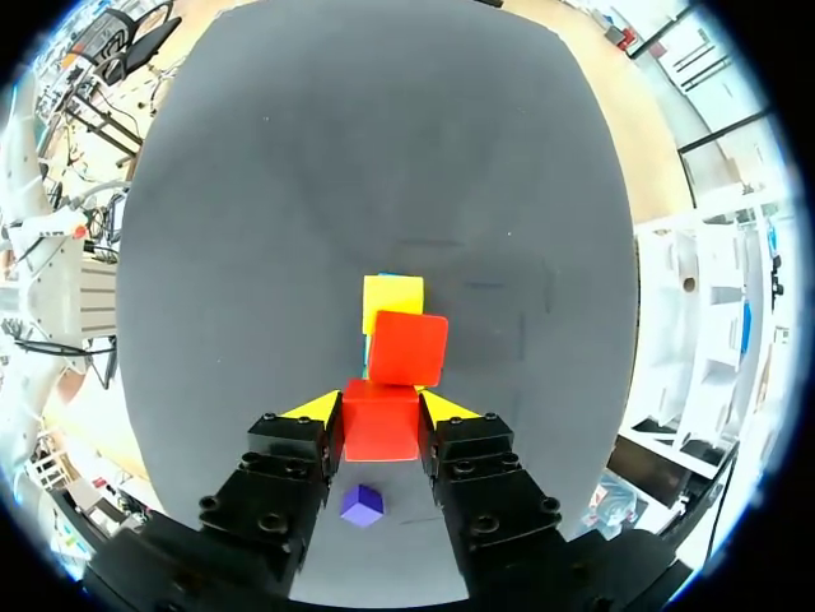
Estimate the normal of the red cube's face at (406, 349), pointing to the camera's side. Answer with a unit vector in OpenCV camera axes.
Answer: [0.14, 0.01, -0.99]
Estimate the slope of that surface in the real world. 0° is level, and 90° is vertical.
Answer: 1 degree
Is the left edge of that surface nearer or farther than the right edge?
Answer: Nearer
